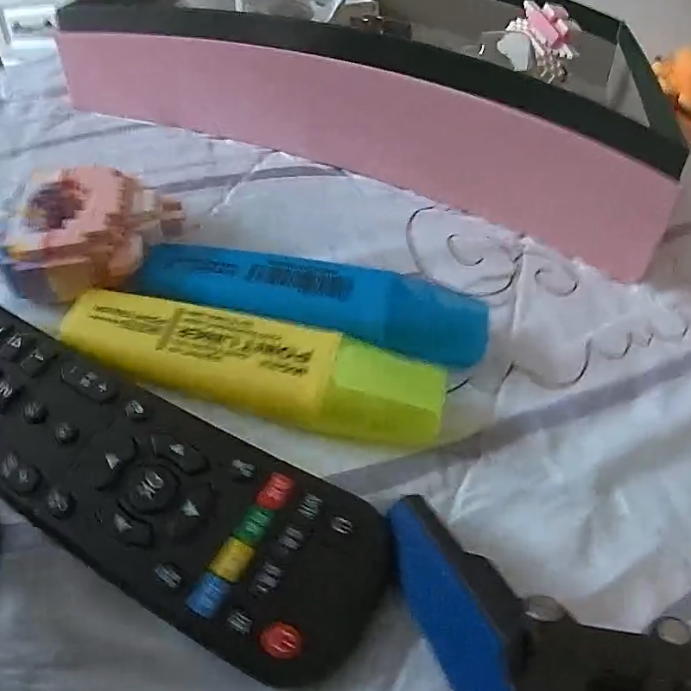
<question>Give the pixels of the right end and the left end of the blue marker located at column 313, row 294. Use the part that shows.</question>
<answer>column 488, row 336 and column 134, row 260</answer>
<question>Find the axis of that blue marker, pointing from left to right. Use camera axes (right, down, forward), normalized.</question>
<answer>[0.97, 0.23, -0.09]</answer>
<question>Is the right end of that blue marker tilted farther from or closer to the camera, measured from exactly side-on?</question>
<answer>closer</answer>
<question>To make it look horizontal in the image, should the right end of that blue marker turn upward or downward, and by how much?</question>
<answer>turn it up by 12 degrees</answer>
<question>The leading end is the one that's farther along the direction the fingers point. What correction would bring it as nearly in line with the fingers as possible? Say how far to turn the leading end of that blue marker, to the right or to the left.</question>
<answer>turn it right by 65 degrees</answer>
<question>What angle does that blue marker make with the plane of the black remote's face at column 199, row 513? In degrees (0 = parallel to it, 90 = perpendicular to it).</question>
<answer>6 degrees</answer>
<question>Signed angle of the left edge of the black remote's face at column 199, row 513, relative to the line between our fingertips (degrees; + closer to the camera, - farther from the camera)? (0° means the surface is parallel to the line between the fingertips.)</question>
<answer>-5</answer>
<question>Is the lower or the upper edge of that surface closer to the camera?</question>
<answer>lower</answer>
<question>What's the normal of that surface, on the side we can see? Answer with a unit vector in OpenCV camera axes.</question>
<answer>[0.16, -0.59, -0.79]</answer>
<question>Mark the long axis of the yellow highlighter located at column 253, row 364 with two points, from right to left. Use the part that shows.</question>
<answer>column 442, row 415 and column 63, row 314</answer>
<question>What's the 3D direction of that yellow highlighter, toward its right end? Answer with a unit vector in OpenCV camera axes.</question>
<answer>[0.97, 0.24, -0.06]</answer>
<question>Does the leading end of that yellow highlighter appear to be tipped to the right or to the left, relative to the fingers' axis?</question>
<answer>left</answer>
